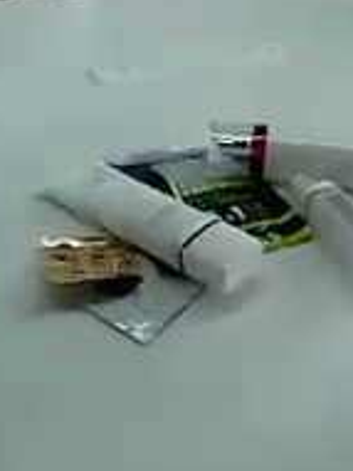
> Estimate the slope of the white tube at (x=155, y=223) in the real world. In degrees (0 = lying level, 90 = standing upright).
6 deg
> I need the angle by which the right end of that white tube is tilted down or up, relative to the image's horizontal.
down by 26 deg
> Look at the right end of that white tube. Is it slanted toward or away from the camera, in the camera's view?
toward
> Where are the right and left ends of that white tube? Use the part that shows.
(x=256, y=272) and (x=54, y=172)
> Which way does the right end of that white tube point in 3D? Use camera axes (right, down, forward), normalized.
[0.71, 0.35, -0.61]
